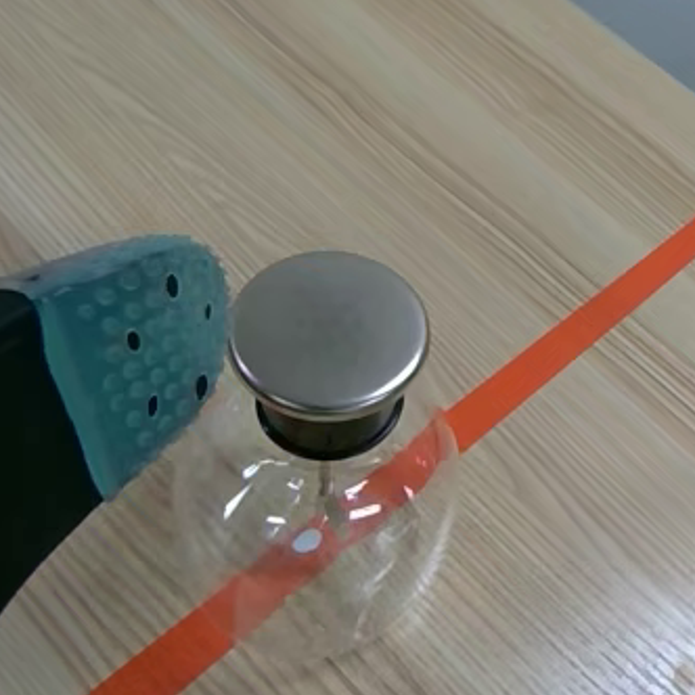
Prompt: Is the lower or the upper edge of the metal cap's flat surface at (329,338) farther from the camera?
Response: the upper edge

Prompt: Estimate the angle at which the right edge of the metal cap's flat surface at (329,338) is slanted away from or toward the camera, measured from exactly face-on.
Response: away from the camera by 3 deg

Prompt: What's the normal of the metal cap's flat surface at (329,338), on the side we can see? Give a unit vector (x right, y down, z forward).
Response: x=0.05, y=-0.52, z=-0.85

